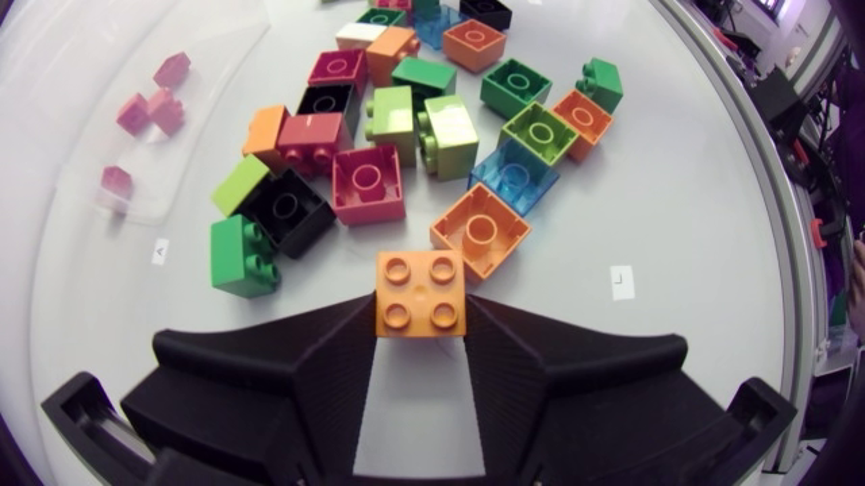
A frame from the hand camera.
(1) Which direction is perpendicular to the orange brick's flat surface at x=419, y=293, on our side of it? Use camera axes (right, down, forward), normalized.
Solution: [0.04, -0.23, -0.97]
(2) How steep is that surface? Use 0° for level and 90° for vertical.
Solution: 6 degrees.
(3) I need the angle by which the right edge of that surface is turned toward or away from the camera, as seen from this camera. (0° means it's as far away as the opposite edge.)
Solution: 0 degrees.
